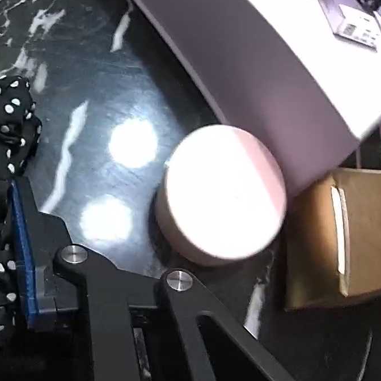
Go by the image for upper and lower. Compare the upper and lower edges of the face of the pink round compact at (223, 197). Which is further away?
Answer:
Upper
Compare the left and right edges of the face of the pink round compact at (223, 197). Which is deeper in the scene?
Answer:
Right
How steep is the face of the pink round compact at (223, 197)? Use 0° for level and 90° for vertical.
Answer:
1°
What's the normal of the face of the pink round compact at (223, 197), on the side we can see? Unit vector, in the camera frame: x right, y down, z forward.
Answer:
(0.31, -0.32, -0.89)
